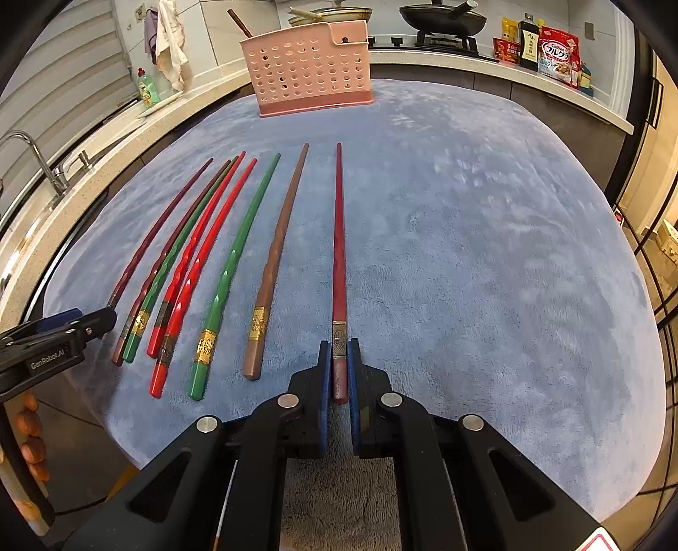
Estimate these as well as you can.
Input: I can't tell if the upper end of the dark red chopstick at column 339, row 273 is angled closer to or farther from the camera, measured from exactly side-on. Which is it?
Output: farther
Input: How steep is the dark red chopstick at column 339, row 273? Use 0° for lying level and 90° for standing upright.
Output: 0 deg
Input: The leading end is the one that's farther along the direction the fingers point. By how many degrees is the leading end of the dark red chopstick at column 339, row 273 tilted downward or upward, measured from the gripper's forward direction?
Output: up by 41 deg
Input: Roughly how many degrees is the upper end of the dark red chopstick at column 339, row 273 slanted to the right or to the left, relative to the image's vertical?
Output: 0 deg
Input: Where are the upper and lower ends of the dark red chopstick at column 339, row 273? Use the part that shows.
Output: column 339, row 143 and column 339, row 404
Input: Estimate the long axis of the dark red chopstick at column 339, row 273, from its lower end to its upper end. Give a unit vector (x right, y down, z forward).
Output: x=0.00, y=-0.80, z=0.60
